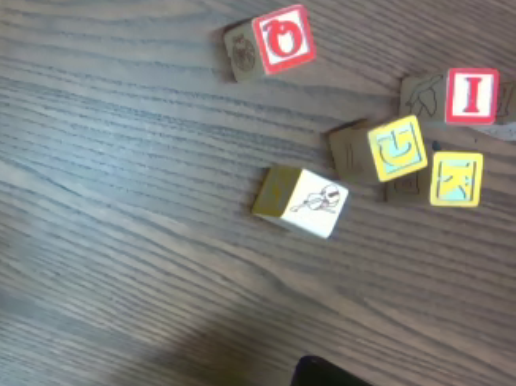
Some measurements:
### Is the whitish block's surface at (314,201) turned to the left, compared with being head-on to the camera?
no

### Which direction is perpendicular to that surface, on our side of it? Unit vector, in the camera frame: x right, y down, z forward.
[0.52, 0.07, -0.85]

